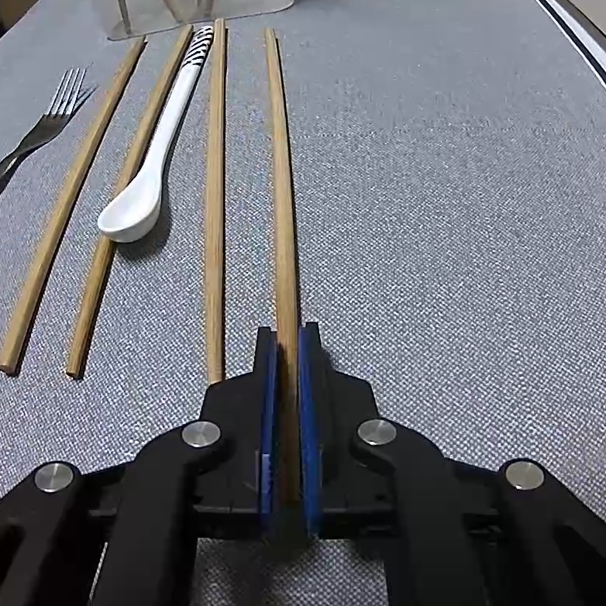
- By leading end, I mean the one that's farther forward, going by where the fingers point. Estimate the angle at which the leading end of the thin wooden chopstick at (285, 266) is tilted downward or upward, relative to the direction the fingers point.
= 33 degrees upward.
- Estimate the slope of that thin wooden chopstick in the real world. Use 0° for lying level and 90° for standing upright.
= 0 degrees.
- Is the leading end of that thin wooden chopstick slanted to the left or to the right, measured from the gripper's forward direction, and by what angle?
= 2 degrees to the left.
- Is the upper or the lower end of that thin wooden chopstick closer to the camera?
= The lower end.
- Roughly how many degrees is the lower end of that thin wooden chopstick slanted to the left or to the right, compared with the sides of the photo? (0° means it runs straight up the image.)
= 2 degrees to the right.
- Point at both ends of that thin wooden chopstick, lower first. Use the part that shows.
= (294, 502) and (276, 28)
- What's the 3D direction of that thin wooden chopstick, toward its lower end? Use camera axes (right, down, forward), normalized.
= [0.05, 0.84, -0.54]
